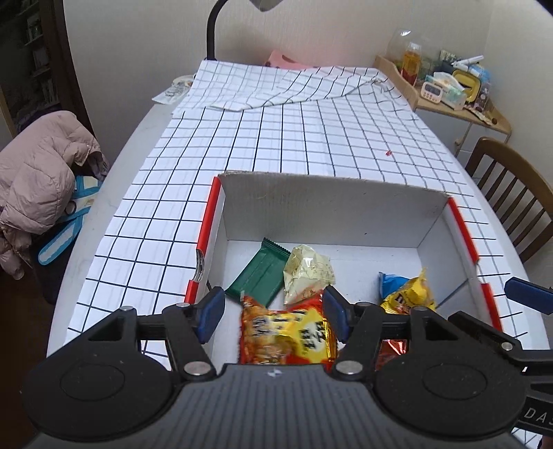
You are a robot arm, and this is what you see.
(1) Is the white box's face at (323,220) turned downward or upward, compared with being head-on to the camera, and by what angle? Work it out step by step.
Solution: Normal (right, down, forward): [-0.02, 0.72, -0.69]
Result: down by 45 deg
